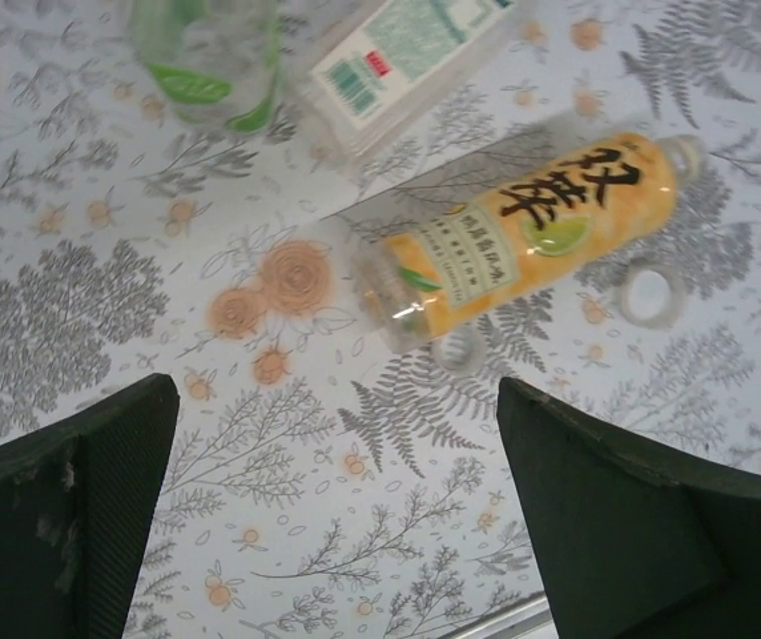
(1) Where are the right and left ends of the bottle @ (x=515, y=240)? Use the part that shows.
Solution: (x=703, y=149) and (x=366, y=312)
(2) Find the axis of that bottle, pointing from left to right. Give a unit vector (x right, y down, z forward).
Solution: x=0.89, y=-0.43, z=0.15
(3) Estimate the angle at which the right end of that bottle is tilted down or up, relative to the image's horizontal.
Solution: 26 degrees up.
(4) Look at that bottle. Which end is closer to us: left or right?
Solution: Left.
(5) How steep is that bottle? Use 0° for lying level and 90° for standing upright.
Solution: 1 degree.
